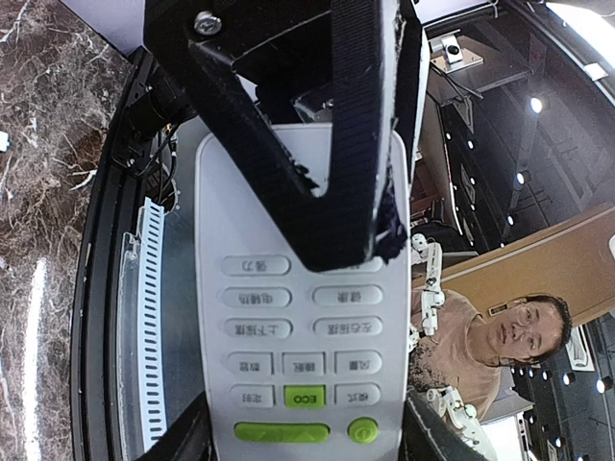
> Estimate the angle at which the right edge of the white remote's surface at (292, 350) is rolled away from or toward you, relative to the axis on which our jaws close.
1° away from me.
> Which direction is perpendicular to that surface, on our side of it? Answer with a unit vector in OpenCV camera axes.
x=0.03, y=-0.01, z=-1.00
